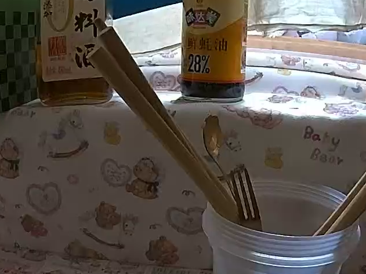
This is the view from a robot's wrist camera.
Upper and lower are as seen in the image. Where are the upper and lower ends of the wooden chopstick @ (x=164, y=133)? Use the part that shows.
(x=92, y=48) and (x=236, y=219)
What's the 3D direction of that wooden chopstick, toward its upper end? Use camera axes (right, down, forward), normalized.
(-0.54, -0.67, -0.51)
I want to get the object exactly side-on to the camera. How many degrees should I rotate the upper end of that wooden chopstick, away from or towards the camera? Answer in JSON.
{"turn": "away", "degrees": 31}
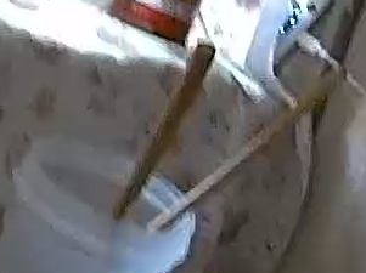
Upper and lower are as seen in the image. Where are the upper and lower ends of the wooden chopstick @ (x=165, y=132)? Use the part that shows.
(x=212, y=43) and (x=114, y=219)
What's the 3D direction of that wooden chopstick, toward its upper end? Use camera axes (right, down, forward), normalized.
(0.36, -0.57, -0.74)
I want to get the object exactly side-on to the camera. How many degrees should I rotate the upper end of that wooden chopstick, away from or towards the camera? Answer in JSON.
{"turn": "away", "degrees": 49}
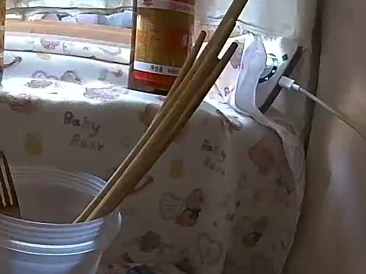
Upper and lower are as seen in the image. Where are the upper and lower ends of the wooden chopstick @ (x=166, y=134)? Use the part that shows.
(x=231, y=39) and (x=91, y=223)
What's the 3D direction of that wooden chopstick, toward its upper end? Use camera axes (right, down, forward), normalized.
(0.62, -0.77, 0.13)
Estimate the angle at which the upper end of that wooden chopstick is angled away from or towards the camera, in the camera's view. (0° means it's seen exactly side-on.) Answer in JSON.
{"direction": "away", "degrees": 7}
